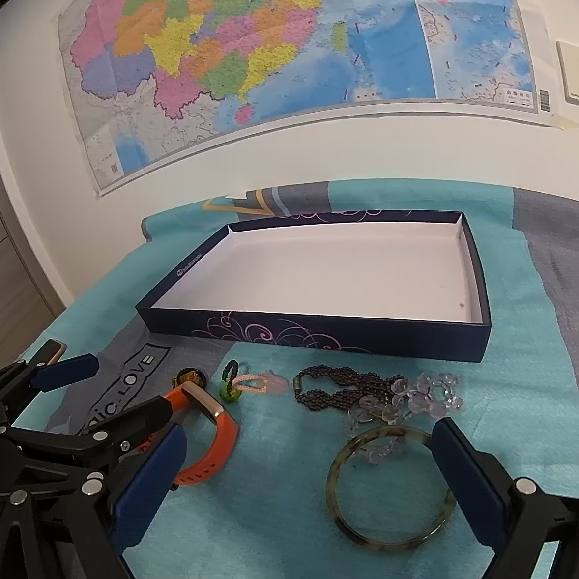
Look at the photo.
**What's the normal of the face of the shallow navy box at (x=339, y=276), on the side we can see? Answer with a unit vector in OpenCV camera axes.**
(-0.24, -0.80, -0.55)

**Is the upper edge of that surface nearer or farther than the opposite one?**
Farther

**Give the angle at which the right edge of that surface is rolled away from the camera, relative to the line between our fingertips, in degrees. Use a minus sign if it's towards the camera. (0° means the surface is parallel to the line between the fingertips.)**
-12

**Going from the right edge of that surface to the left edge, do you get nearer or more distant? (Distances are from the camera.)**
More distant

